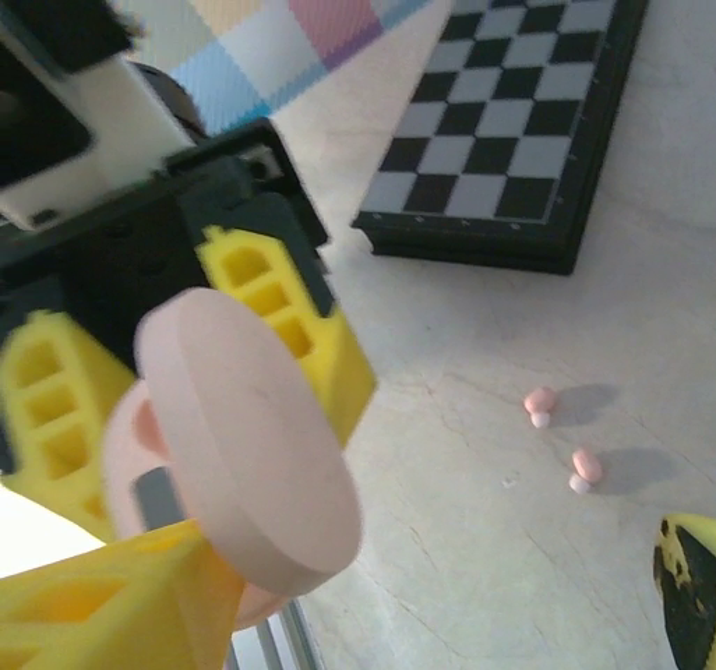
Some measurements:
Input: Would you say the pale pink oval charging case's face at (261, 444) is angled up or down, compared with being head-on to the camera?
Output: Up.
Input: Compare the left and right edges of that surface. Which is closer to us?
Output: Left.
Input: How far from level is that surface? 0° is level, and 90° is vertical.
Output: 85 deg.
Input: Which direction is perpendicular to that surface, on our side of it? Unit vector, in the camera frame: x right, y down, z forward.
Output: x=0.83, y=-0.43, z=-0.36
